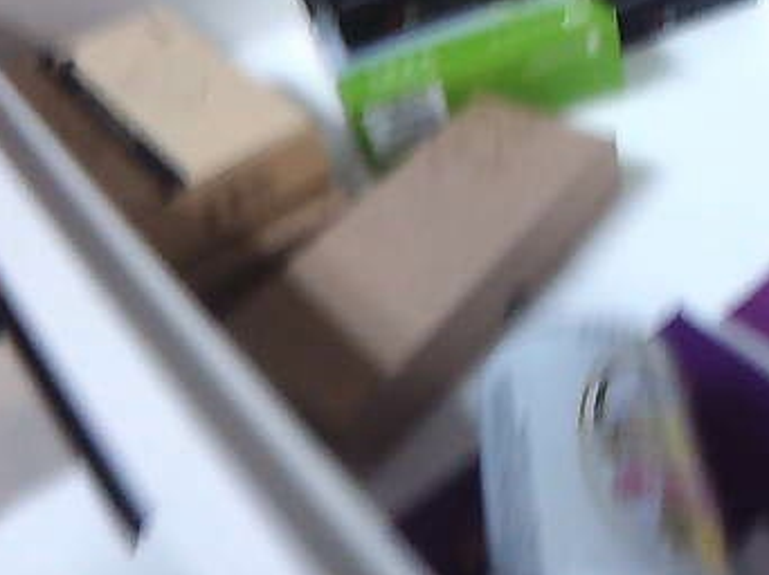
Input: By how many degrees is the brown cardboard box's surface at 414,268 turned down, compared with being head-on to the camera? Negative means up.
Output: -46
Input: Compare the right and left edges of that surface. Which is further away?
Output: left
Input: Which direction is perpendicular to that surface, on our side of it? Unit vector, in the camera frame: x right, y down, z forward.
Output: x=-0.23, y=-0.69, z=-0.68
